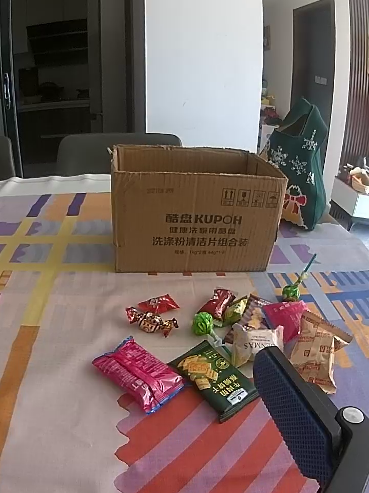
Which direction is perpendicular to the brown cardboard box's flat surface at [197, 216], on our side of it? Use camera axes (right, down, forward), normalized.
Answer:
[0.14, 0.53, -0.83]
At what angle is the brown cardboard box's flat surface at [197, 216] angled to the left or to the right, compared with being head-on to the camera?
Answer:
right by 12 degrees
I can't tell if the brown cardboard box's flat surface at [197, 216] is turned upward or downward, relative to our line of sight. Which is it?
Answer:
down
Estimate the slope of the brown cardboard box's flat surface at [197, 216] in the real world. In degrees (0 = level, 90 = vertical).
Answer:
88 degrees
